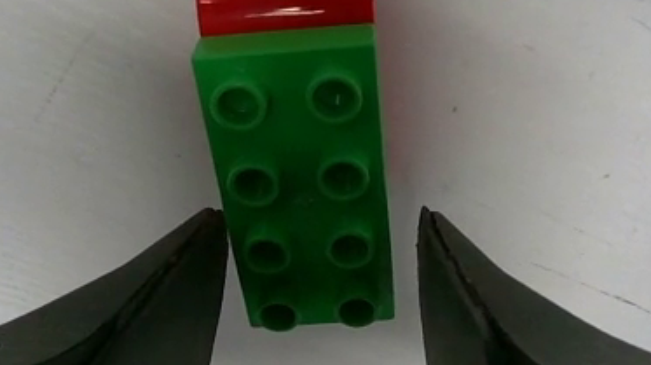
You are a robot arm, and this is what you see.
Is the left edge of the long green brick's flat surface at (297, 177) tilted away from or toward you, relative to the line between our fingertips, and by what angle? 0°.
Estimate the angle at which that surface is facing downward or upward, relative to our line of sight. Down by 34°.
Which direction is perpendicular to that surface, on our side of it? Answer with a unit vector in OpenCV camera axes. (-0.04, 0.57, -0.82)
